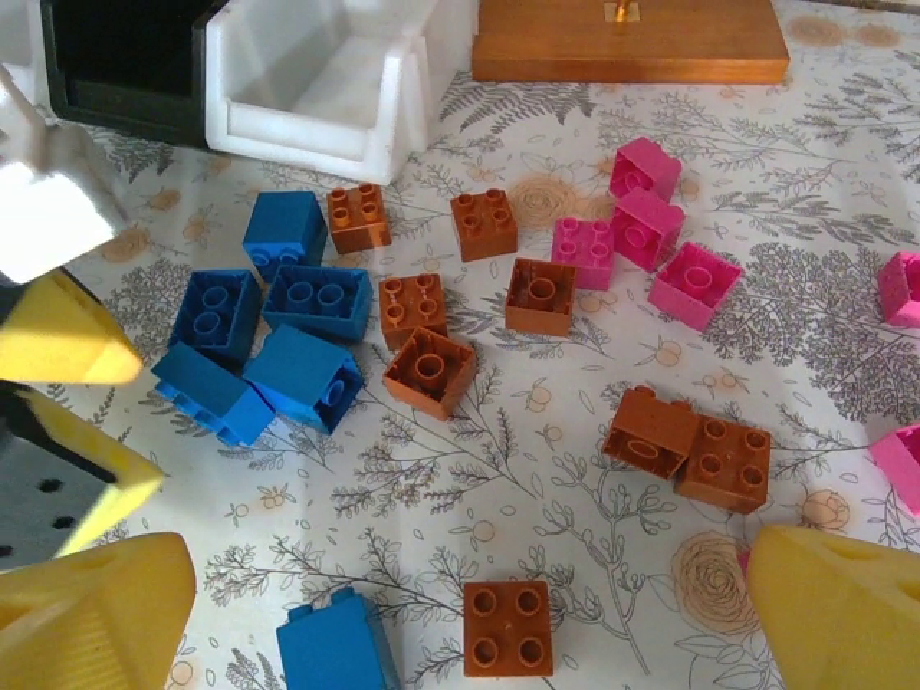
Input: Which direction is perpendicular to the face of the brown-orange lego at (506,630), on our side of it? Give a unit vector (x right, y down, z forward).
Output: [-0.08, -0.53, -0.85]
